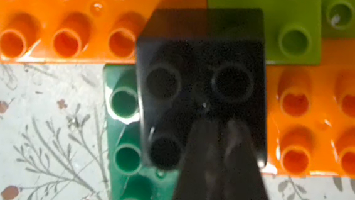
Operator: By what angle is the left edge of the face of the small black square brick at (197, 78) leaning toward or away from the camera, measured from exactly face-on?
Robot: 7 deg away.
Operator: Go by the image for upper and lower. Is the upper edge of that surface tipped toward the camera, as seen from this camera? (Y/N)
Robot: Y
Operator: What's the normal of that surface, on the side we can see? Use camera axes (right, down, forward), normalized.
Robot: (-0.16, 0.36, -0.92)
